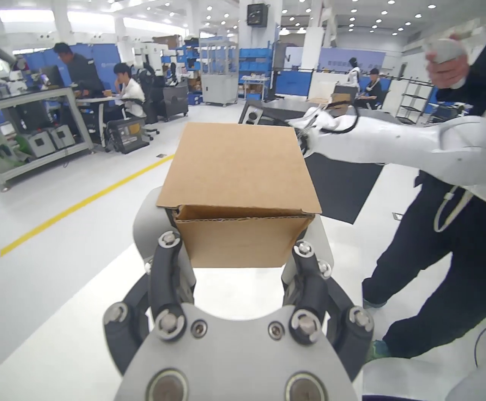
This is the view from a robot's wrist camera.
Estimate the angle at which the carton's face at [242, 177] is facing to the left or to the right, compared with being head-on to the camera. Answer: right by 5°
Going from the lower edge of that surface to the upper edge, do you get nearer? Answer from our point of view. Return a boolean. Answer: false
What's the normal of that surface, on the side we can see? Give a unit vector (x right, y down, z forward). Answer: [0.07, -0.60, -0.79]
